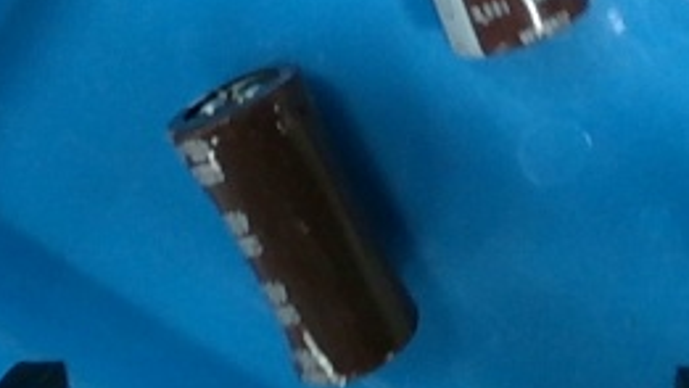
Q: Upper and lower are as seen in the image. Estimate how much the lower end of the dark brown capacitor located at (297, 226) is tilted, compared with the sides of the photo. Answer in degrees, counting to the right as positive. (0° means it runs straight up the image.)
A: 25
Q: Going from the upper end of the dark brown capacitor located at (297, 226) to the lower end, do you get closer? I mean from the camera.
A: no
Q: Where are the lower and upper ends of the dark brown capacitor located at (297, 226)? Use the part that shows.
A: (369, 375) and (228, 81)
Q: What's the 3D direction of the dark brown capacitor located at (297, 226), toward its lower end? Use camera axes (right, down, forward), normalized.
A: [0.40, 0.86, 0.30]
